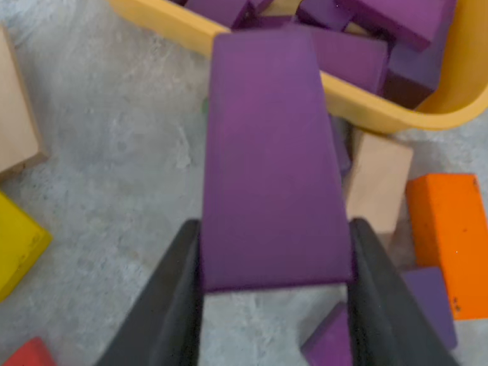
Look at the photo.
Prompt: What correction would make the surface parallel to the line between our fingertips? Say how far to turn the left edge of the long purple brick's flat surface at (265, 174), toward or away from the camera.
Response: Turn it away from the camera by 2°

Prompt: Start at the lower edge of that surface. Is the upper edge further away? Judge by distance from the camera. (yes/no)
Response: Yes

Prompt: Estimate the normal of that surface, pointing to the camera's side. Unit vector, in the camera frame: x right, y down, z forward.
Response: (-0.04, -0.30, -0.95)

